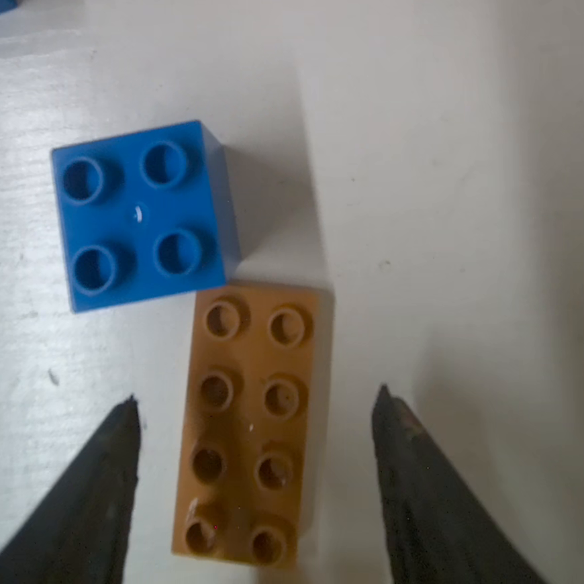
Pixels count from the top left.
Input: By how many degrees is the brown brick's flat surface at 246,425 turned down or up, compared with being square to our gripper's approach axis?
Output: up by 33°
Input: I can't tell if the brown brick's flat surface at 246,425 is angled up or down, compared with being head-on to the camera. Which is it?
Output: down
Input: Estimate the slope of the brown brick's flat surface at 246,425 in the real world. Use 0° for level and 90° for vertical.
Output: 4°
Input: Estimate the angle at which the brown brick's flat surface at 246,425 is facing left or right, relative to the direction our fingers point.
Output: left by 3°
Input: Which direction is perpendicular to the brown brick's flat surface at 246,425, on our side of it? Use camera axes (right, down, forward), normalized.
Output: (0.06, 0.11, -0.99)
